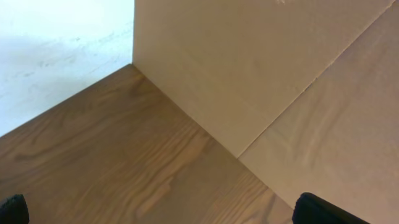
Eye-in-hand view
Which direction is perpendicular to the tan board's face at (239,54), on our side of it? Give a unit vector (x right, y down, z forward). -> x=-0.65, y=0.52, z=-0.56
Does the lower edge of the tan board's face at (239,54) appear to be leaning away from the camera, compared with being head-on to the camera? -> Yes
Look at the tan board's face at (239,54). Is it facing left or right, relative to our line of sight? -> Left
